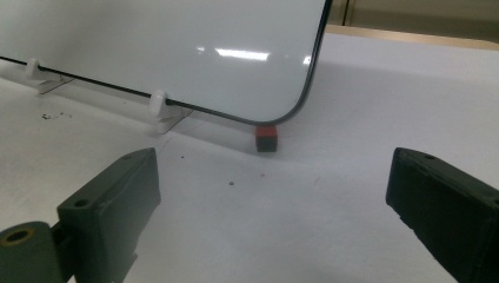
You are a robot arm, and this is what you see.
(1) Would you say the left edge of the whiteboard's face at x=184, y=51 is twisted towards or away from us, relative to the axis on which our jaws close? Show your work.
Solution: Normal (right, down, forward): [-0.35, 0.01, -0.93]
Line between the fingertips: [1.00, 0.01, 0.01]
Result: Away from us
